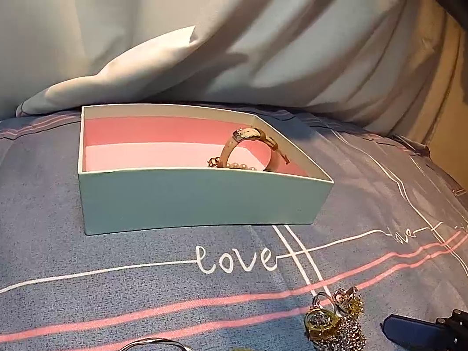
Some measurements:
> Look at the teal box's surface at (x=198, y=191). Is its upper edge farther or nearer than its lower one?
Nearer
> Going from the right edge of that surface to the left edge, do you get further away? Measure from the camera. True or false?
False
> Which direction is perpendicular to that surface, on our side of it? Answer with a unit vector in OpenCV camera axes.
(0.40, 0.51, -0.76)
